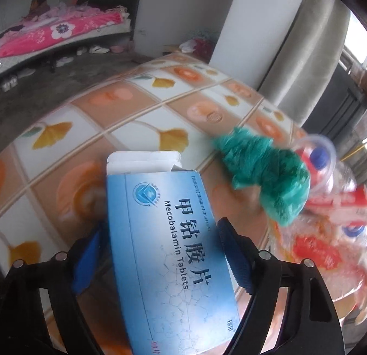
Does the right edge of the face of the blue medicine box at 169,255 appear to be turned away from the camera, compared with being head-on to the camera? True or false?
True
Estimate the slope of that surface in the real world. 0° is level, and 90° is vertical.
2°
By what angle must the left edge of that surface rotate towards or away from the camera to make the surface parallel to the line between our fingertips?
Turn it 11° away from the camera
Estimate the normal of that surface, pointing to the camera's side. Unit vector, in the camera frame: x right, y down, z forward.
x=0.28, y=-0.56, z=-0.78
